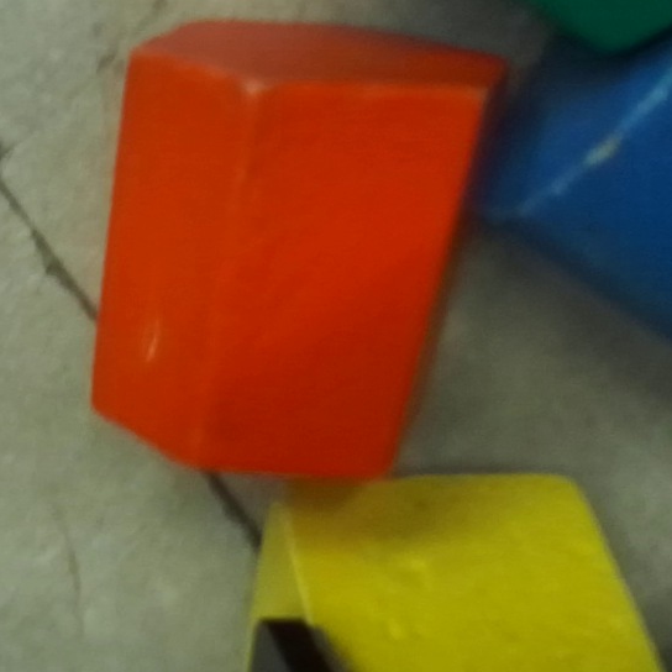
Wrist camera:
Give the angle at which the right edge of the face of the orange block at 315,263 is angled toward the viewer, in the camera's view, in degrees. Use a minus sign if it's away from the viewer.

-9

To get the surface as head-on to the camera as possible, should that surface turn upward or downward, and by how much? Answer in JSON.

{"turn": "up", "degrees": 18}

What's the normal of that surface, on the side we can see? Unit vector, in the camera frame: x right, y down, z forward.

(0.16, 0.36, -0.92)

